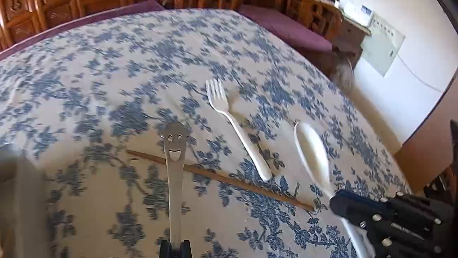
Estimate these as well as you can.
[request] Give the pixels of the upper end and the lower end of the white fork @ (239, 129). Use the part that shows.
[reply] (204, 82) and (269, 180)
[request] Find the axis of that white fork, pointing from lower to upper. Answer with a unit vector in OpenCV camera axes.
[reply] (-0.42, -0.68, 0.60)
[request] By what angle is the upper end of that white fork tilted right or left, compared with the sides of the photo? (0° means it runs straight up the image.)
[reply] Left by 34 degrees.
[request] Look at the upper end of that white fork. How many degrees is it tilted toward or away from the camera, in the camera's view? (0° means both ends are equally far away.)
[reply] Away from the camera by 38 degrees.
